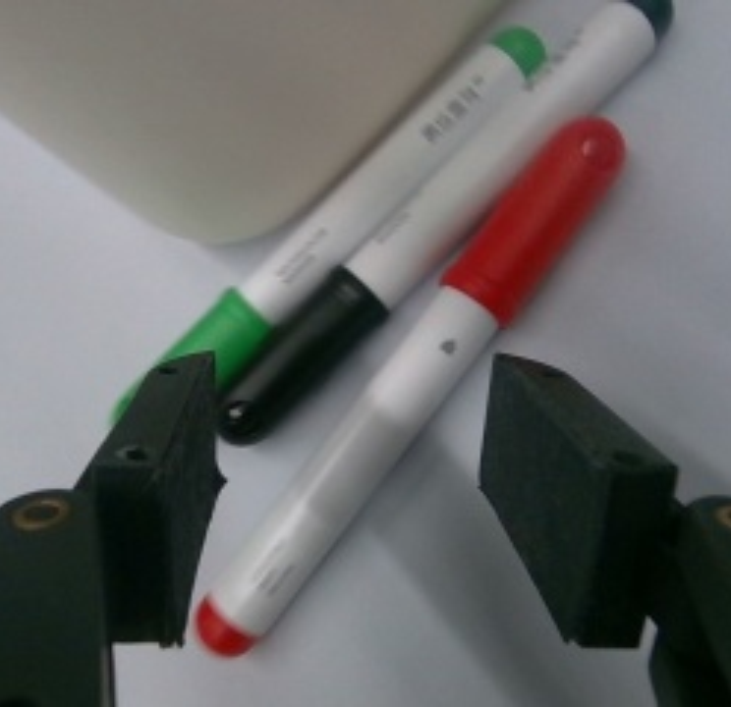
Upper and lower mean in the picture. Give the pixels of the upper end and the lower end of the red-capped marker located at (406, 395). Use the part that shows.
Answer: (609, 123) and (213, 651)
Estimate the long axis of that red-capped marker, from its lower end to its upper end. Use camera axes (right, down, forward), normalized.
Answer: [0.60, -0.80, 0.06]
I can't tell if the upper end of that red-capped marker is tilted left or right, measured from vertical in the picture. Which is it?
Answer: Right.
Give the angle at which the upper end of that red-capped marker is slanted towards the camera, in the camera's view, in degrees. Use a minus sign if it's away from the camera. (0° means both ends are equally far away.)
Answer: -3
